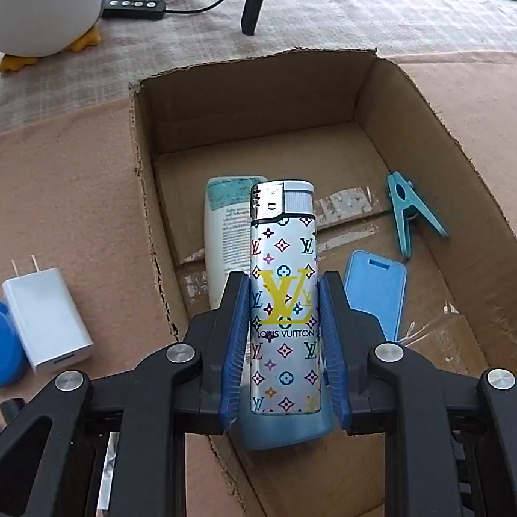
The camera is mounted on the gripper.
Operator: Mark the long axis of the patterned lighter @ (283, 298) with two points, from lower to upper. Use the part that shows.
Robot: (287, 414) and (279, 181)
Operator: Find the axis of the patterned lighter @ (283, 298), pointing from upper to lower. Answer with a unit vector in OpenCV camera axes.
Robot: (0.02, 0.98, -0.18)
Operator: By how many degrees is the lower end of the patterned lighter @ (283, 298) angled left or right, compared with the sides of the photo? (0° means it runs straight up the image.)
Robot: right by 2 degrees
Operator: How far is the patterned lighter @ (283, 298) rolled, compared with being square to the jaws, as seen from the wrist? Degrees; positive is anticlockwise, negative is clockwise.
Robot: 3
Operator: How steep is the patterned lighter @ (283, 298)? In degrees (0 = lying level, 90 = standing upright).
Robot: 12 degrees
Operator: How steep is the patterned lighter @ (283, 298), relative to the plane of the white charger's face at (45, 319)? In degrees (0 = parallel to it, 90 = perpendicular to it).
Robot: 23 degrees
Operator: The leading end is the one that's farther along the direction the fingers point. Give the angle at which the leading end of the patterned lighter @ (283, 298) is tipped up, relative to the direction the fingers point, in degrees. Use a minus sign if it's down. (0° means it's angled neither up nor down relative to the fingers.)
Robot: 53
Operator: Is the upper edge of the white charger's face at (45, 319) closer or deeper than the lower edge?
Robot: deeper
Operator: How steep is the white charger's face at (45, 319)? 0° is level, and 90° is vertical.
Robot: 25 degrees
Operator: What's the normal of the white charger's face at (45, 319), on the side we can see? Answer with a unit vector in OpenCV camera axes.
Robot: (0.46, -0.54, -0.71)
